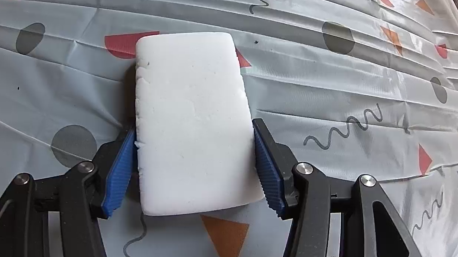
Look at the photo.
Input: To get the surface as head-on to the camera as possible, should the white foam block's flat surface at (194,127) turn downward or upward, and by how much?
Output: Turn it 12° down
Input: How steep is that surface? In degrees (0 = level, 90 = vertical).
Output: 3°
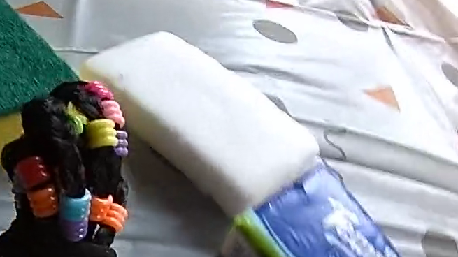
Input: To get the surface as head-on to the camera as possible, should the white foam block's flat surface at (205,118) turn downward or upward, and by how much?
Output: Turn it 49° down
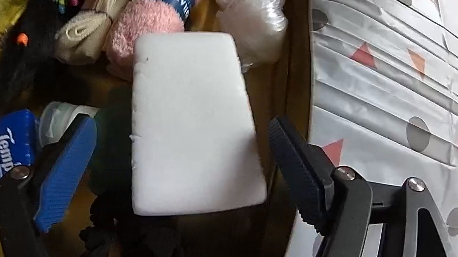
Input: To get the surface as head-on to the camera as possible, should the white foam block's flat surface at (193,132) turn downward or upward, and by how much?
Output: Turn it 21° down
